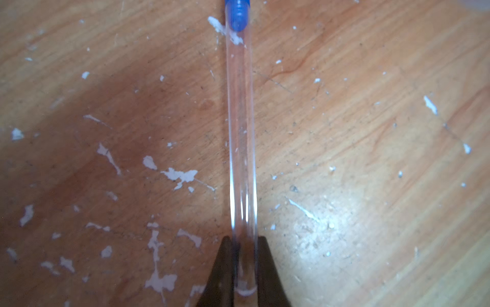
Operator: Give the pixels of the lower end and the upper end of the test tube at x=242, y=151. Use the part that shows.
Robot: x=248, y=306 and x=236, y=0
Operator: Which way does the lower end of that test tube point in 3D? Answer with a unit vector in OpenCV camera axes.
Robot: [0.04, 1.00, -0.08]
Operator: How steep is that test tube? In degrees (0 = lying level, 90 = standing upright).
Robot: 0 degrees
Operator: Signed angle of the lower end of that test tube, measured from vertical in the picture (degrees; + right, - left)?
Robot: 2
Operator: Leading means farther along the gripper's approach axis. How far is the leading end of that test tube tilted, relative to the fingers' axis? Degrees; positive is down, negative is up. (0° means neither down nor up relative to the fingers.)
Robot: -57
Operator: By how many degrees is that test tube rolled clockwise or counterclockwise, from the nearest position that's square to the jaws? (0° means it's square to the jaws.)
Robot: counterclockwise by 3 degrees
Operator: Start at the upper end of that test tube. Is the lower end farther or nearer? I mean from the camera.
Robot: nearer
